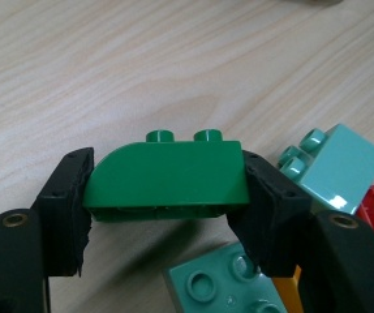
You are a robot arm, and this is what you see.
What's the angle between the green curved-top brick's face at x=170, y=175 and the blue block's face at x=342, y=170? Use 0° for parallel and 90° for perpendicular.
4 deg
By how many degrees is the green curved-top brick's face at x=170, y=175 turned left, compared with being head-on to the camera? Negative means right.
-4
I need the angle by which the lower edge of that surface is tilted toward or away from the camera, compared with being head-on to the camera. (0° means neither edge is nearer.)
toward the camera by 18 deg
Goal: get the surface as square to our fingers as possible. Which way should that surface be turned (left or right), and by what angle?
turn it right by 3 deg
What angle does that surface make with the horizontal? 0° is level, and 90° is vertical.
5 deg
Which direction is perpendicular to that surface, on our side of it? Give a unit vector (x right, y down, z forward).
(0.12, -0.37, -0.92)
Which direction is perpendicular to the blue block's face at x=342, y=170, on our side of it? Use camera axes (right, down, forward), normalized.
(0.19, -0.36, -0.91)
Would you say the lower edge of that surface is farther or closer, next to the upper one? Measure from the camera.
closer
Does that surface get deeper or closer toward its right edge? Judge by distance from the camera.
deeper
